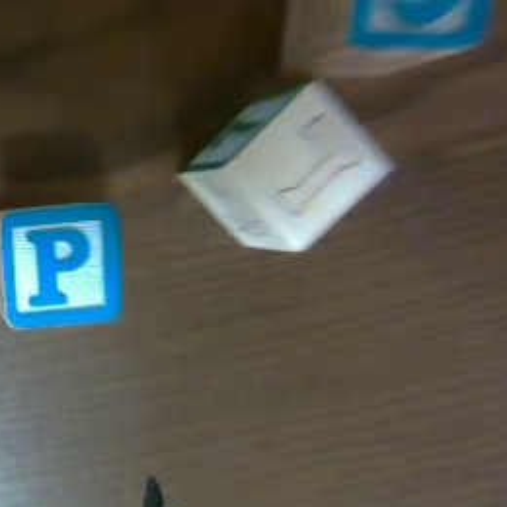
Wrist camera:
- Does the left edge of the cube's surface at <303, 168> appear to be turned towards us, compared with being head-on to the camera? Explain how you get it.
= Normal (right, down, forward): [0.43, 0.08, -0.90]
Result: Yes.
